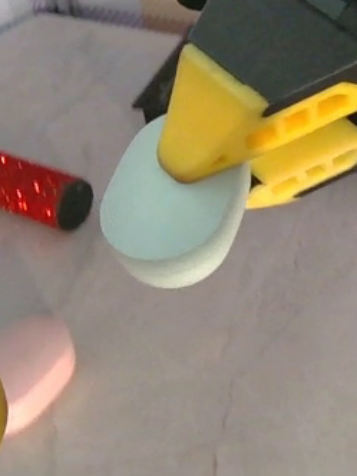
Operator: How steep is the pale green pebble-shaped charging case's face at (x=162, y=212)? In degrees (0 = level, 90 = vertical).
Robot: 22°
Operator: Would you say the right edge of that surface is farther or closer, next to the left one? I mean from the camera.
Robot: Closer
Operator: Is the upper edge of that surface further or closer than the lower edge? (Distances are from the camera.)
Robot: Further
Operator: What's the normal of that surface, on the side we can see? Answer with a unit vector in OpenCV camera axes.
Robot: [-0.22, -0.43, -0.88]
